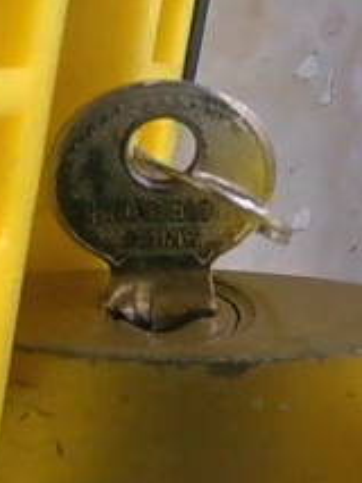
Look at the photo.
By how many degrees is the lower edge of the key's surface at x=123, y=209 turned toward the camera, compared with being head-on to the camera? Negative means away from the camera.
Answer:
-14
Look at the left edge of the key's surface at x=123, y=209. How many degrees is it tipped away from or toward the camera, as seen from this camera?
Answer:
away by 3°
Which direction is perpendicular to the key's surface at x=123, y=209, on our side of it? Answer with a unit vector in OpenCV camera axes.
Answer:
x=0.01, y=0.28, z=-0.96
